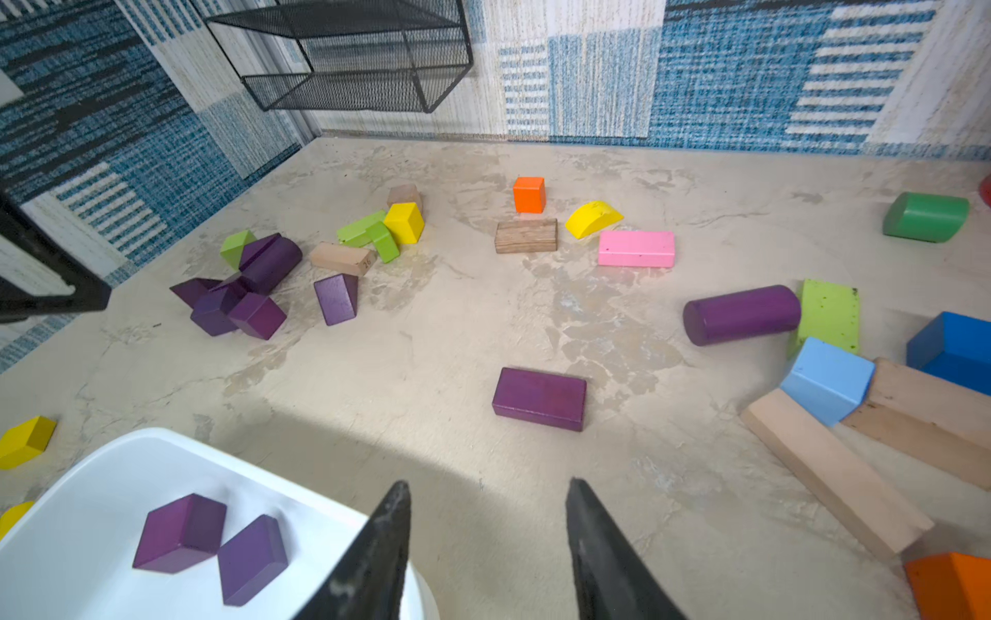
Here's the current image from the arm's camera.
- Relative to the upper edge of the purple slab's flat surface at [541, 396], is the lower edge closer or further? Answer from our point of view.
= closer
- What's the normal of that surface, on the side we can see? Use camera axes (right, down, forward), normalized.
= (-0.18, -0.64, -0.75)
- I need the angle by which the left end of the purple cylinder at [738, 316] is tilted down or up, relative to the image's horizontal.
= 11° down
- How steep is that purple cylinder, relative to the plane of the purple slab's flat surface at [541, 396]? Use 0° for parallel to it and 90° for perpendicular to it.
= 1°
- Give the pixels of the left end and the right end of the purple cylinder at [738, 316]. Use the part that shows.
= [684, 327] and [800, 304]
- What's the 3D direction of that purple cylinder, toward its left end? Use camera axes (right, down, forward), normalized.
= (-0.98, 0.19, 0.08)
